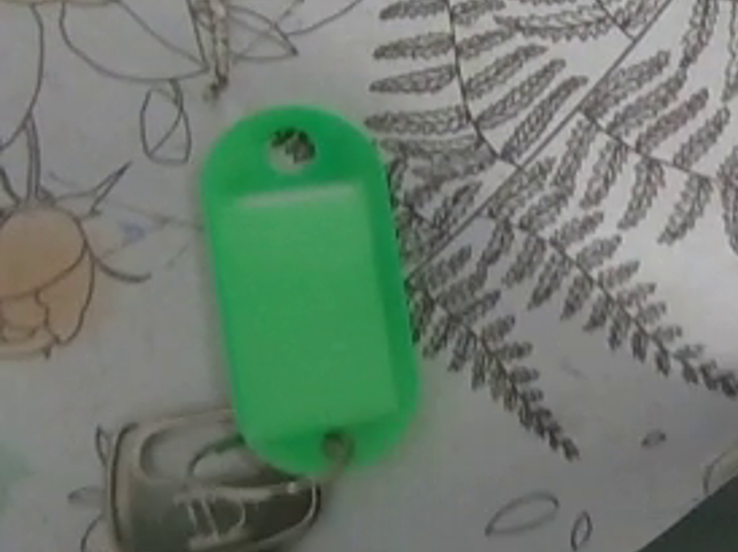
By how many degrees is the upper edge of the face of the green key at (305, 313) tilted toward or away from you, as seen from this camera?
Away by 5 deg
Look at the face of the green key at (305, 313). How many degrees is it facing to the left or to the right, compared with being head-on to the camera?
Left by 13 deg
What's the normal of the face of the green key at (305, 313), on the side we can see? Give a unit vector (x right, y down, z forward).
(-0.18, -0.12, -0.98)
